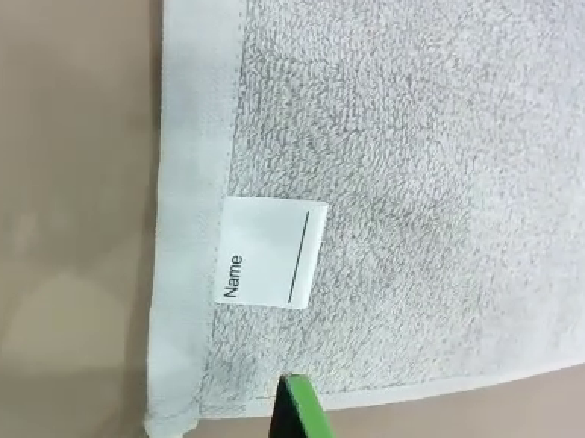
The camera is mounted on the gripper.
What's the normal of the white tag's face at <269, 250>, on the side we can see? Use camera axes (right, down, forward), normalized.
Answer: x=0.34, y=0.37, z=-0.86
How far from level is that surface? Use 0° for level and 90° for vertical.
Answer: 1°
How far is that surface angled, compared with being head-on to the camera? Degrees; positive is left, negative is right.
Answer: -20
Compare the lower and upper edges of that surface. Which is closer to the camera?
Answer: Upper
